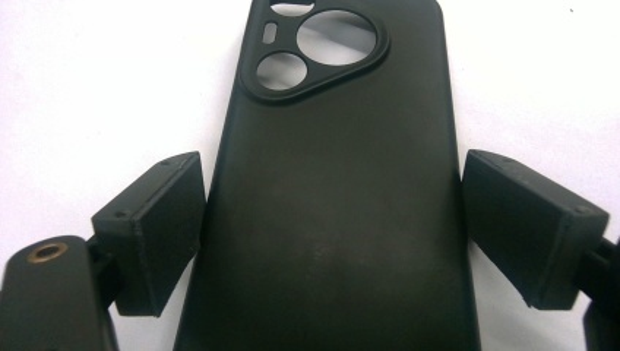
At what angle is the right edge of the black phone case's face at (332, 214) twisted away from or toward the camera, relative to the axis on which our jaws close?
2° toward

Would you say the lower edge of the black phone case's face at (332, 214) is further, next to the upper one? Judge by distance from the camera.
no

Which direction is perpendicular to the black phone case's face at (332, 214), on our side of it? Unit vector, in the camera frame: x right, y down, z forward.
[-0.03, -0.38, -0.92]

